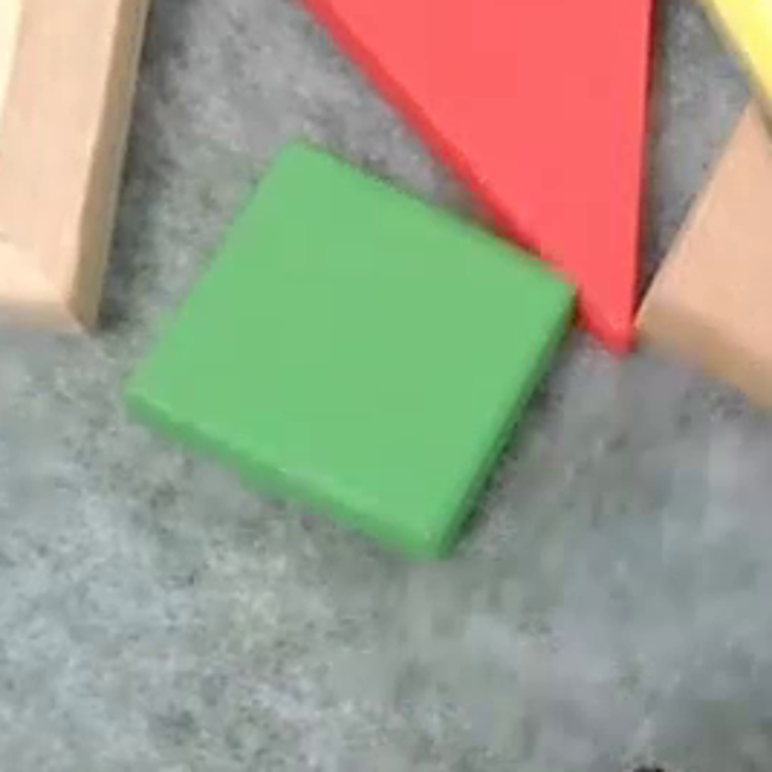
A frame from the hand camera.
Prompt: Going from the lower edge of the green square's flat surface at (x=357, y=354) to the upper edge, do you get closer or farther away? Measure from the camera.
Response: Farther away.

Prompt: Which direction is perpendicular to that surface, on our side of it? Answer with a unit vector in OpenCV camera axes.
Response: x=-0.05, y=-0.36, z=-0.93

